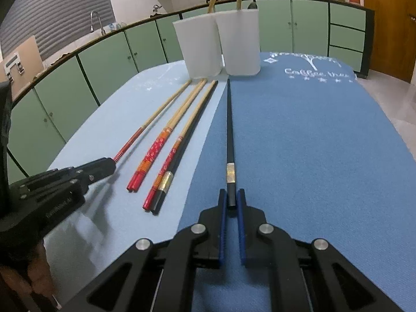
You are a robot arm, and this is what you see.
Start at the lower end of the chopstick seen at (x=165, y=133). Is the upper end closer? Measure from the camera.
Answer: no
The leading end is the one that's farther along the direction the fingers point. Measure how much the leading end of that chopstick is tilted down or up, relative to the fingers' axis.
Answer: 32 deg up
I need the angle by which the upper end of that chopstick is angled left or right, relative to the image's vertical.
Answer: 34 deg right
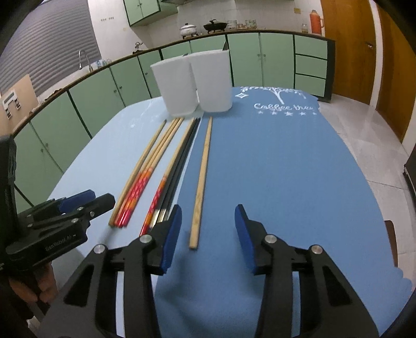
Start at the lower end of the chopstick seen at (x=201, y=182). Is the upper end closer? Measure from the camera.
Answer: no
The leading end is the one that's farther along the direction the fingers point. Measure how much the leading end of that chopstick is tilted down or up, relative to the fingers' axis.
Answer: 31 deg up
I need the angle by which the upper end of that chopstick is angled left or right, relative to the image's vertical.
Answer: 8 deg right
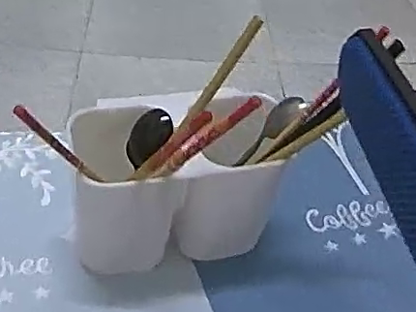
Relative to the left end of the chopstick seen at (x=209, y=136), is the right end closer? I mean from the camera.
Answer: yes
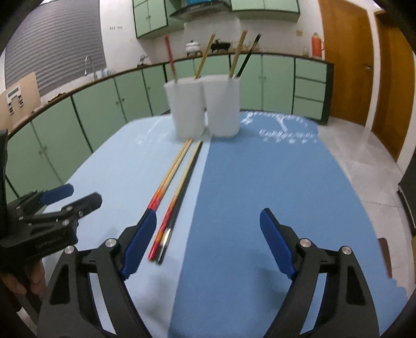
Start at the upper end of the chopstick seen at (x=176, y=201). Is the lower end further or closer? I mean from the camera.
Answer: closer
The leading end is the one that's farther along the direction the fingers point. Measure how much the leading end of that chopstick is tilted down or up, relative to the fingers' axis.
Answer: 24 deg up
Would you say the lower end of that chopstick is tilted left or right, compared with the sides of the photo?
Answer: left
